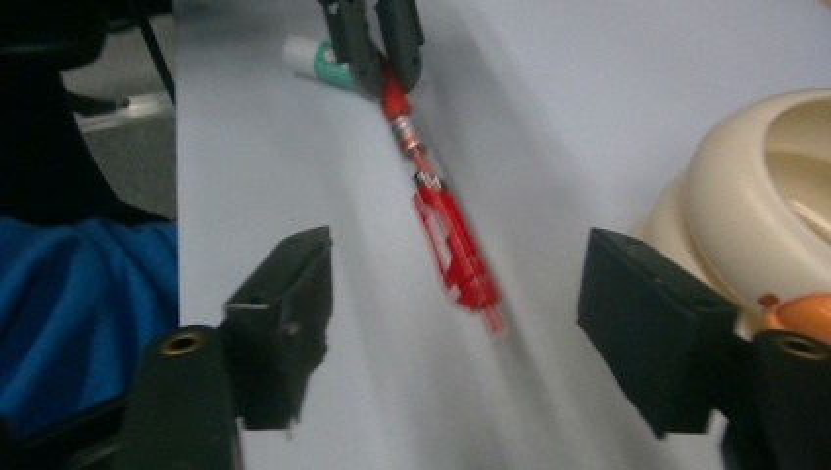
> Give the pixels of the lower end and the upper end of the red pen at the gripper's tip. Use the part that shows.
492,336 and 377,64
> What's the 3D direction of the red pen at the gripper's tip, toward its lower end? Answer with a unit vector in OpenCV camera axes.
[0.30, 0.81, -0.50]
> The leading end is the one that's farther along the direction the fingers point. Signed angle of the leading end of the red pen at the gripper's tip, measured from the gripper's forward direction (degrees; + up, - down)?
40
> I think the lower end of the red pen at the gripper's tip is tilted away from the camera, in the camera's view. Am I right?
No.
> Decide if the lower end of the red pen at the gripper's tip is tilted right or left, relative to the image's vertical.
Right.
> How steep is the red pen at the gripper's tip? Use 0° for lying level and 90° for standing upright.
1°.
